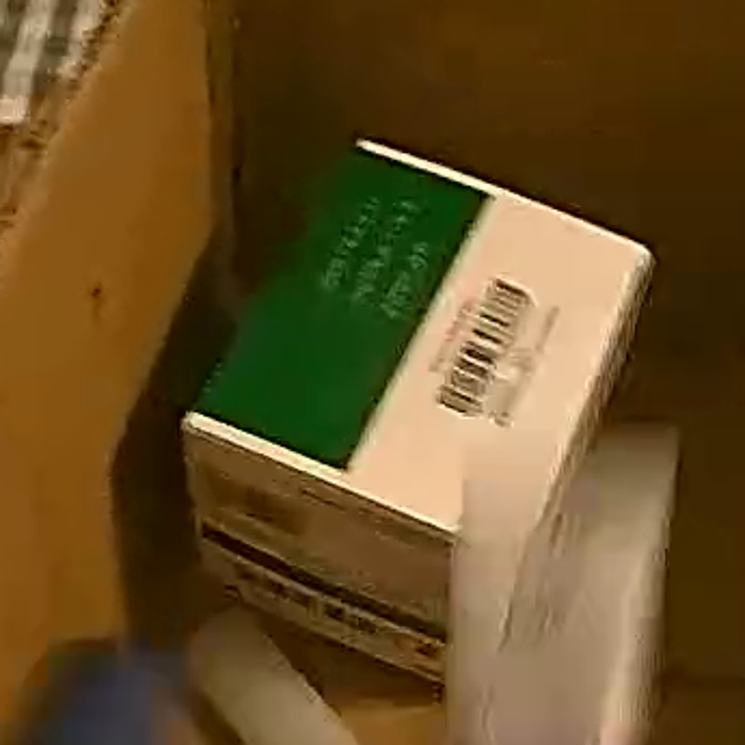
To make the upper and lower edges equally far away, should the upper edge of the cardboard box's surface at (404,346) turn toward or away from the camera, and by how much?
Turn it toward the camera by 34 deg

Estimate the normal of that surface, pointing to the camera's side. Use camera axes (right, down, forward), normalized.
(0.07, -0.54, -0.84)

